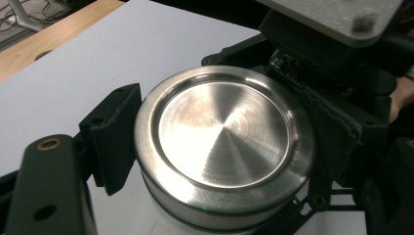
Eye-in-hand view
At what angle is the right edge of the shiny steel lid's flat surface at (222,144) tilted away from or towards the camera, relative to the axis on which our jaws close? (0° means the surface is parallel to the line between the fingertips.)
away from the camera by 2°

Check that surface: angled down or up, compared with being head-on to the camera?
up

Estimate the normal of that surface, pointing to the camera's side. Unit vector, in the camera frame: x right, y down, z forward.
(0.04, -0.58, -0.82)

